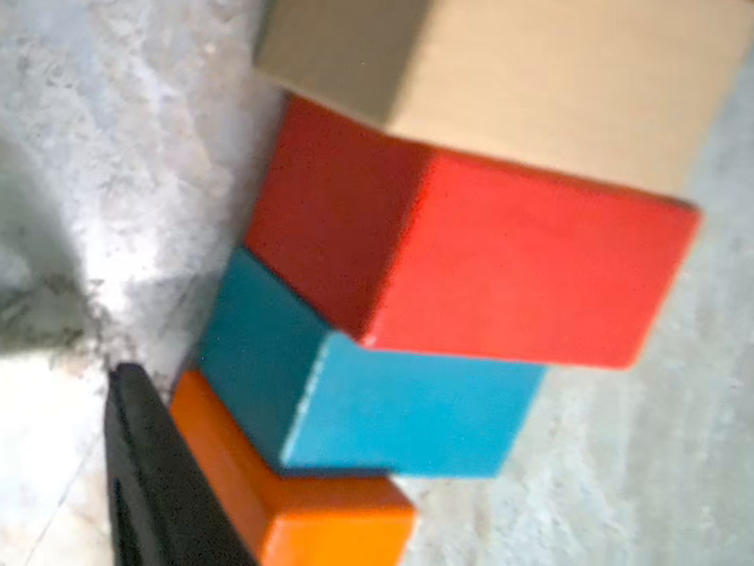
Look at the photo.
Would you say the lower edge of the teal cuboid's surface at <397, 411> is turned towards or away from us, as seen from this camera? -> Away
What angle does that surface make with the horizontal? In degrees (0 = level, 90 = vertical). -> 1 degree
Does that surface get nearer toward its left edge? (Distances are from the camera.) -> Yes
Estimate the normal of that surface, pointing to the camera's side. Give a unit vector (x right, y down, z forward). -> x=0.64, y=0.50, z=-0.58
